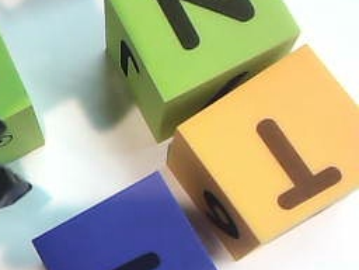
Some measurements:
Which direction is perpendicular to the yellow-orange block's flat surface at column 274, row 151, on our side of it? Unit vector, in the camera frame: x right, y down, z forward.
(0.07, -0.30, -0.95)
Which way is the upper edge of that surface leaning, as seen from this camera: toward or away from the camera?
away
